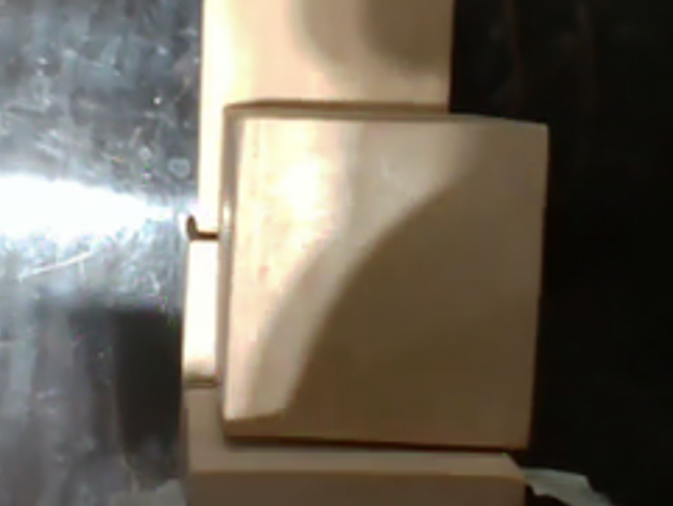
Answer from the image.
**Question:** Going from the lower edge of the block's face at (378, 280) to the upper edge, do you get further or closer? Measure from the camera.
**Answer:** Closer.

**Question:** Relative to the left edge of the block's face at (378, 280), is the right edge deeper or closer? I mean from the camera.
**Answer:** Deeper.

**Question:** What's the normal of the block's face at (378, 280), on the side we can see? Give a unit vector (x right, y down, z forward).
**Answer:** x=0.12, y=0.12, z=-0.99

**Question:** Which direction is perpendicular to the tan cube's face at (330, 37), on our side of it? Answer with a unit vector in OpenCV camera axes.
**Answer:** x=0.12, y=0.10, z=-0.99

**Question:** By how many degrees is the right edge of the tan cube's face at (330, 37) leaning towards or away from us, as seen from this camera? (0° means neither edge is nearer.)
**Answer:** 7° away.

